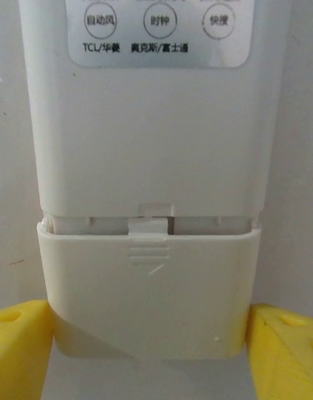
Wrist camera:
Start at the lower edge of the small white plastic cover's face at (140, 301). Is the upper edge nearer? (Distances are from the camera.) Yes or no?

yes

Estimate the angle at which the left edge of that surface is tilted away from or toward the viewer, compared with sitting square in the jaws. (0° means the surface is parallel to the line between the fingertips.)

0 deg

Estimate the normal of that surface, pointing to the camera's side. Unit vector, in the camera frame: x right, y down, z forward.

x=0.02, y=0.33, z=-0.94

